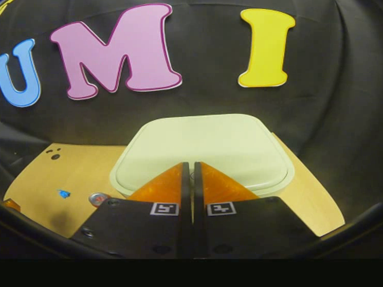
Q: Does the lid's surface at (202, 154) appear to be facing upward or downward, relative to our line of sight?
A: Upward
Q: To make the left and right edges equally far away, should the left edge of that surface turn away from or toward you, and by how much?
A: Turn it 4 degrees toward me
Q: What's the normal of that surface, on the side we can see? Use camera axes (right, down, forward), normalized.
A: x=-0.08, y=-0.79, z=-0.61
